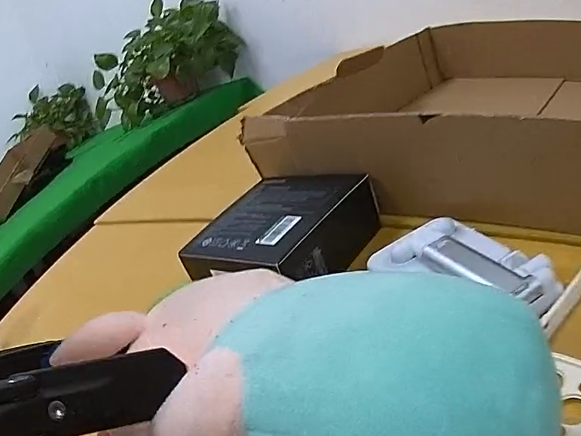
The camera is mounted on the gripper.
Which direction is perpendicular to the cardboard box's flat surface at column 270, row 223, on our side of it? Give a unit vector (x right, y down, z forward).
(-0.35, -0.83, -0.43)
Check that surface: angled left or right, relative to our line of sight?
Left
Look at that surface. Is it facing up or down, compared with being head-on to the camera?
Up
